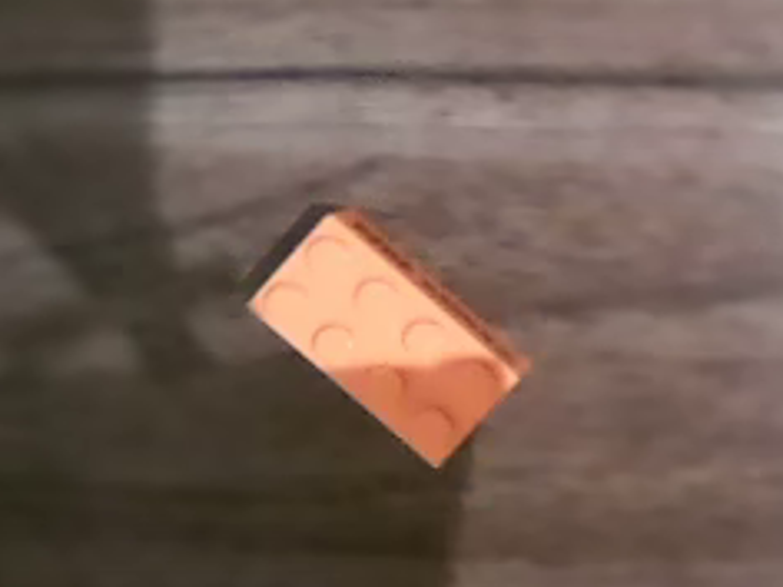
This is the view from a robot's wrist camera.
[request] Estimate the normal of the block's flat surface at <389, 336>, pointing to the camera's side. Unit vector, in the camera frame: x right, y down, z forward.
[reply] (-0.17, 0.00, -0.99)
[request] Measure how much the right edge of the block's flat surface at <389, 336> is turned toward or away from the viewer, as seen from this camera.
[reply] toward by 10°
